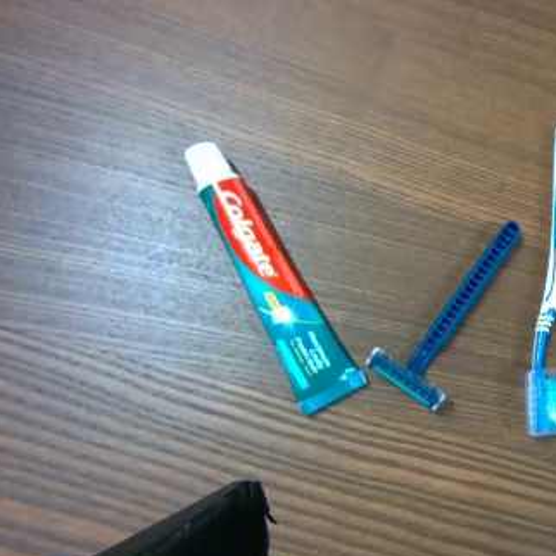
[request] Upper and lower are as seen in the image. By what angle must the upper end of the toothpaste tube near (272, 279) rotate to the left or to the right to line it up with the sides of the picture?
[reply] turn it 29 degrees right
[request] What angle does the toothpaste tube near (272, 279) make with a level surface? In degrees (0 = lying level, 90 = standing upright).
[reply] 4 degrees
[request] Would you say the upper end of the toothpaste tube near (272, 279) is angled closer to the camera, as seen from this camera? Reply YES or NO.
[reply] NO
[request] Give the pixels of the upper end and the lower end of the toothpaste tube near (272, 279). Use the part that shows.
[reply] (199, 143) and (339, 400)
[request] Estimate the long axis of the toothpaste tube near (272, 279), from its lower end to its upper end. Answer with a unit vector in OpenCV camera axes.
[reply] (-0.43, -0.88, 0.20)
